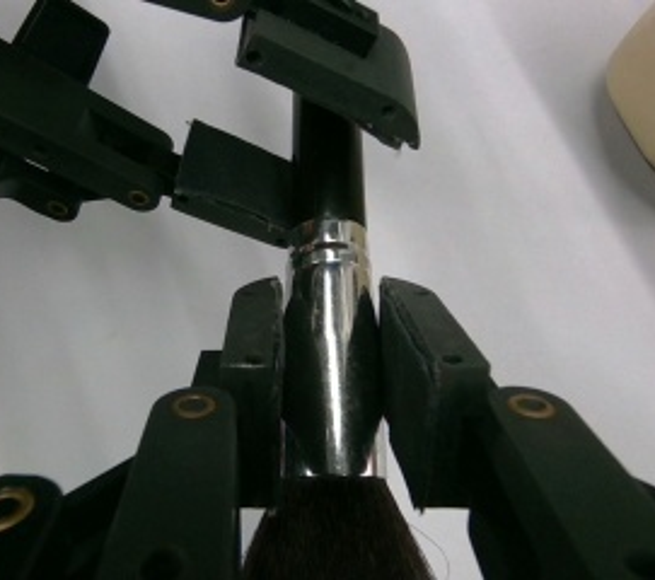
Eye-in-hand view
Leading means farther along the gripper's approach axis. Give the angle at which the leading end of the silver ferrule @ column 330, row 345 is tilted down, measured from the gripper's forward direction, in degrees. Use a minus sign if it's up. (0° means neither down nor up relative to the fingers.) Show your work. Ends: upper column 327, row 221; lower column 333, row 476
Axis, lower to upper (right, down, forward): x=-0.02, y=-0.94, z=0.33
Fingers: x=-0.08, y=-0.31, z=0.95
Result: -52
